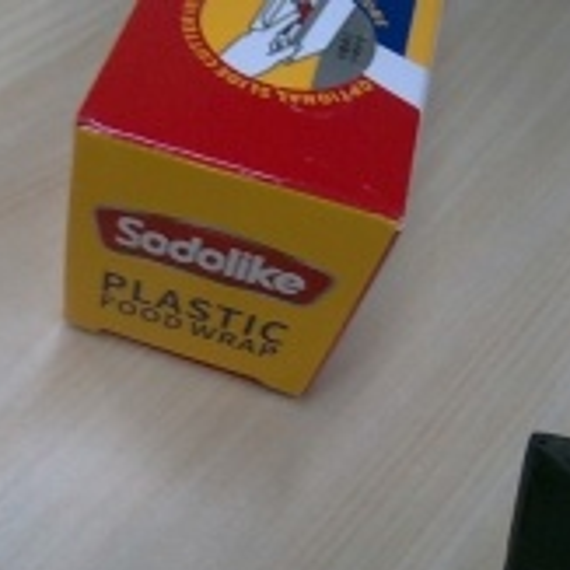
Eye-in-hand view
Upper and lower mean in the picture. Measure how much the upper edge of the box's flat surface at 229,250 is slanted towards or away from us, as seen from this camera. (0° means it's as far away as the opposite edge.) towards us by 43 degrees
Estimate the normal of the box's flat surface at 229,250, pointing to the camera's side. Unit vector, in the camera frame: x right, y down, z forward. (-0.15, 0.70, -0.70)
